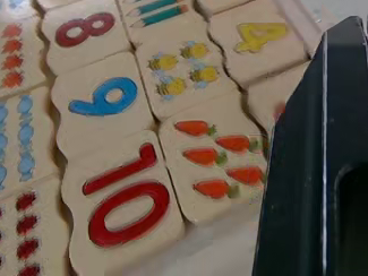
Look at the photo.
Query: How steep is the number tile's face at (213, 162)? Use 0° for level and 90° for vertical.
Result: 1 degree
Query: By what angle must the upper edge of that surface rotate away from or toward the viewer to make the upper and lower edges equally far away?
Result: turn it toward the viewer by 27 degrees
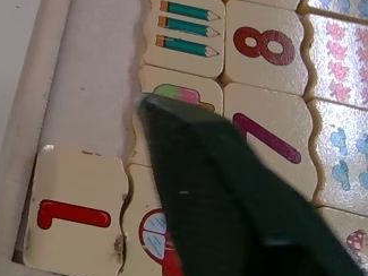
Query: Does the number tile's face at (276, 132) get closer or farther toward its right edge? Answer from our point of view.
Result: farther
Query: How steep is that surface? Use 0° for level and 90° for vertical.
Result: 1 degree
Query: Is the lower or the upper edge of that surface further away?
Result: upper
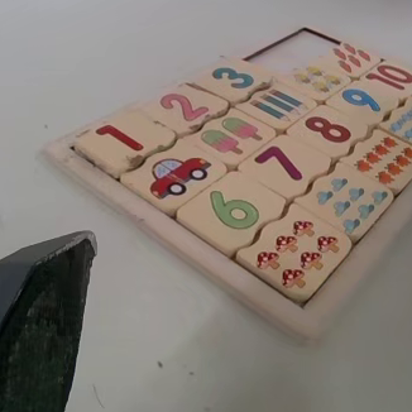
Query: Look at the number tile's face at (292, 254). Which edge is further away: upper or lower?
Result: upper
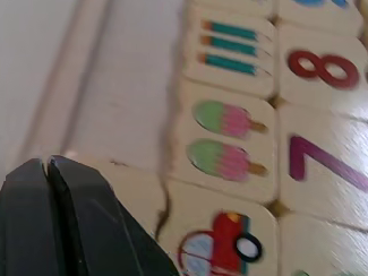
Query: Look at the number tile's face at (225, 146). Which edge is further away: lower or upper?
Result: upper
